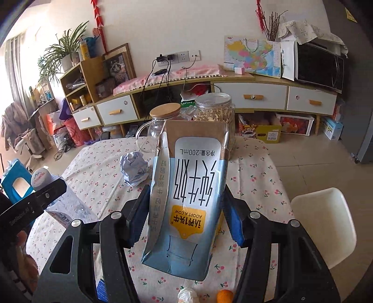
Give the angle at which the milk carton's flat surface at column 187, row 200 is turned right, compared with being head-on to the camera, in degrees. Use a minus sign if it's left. -12
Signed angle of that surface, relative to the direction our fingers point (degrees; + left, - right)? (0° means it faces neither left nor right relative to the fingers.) 15
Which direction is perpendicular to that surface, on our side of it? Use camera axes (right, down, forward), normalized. [-0.22, -0.26, -0.94]
